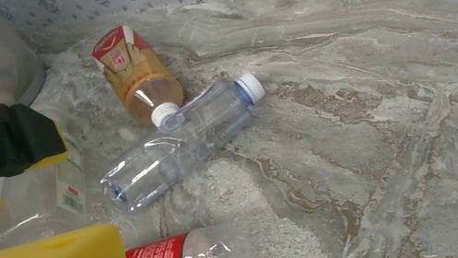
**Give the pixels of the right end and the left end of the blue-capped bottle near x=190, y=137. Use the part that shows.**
x=258, y=81 and x=113, y=200

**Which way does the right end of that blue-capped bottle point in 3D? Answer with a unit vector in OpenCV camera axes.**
[0.76, -0.64, 0.07]

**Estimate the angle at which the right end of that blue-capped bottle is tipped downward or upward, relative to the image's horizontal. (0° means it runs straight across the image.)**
39° upward

